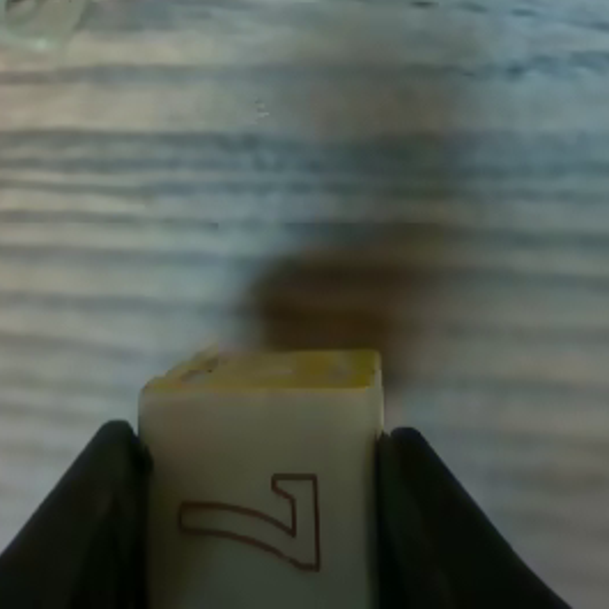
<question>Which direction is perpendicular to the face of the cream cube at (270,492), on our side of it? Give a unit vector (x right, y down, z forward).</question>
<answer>[-0.07, 0.04, -1.00]</answer>
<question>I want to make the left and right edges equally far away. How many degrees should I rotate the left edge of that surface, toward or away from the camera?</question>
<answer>turn it toward the camera by 7 deg</answer>
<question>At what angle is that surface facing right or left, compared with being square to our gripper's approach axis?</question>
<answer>left by 6 deg</answer>
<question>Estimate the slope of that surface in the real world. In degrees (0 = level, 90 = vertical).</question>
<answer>11 deg</answer>
